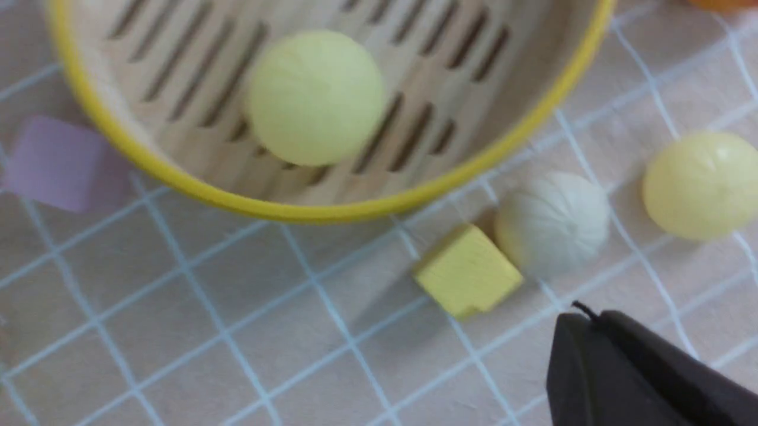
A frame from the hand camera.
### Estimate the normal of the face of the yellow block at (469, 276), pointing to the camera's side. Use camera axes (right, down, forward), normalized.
(0.05, -0.04, -1.00)

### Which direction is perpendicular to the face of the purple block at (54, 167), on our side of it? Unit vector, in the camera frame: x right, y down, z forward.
(0.03, -0.03, -1.00)

